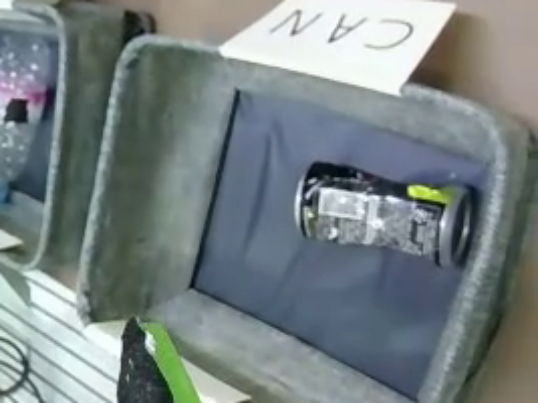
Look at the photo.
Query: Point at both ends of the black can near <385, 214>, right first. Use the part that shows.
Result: <471, 233> and <296, 196>
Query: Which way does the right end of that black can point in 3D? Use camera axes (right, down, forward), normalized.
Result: [0.84, 0.17, -0.52]
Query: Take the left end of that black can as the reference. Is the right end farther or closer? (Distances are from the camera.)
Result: closer
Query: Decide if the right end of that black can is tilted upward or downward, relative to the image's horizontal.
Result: downward
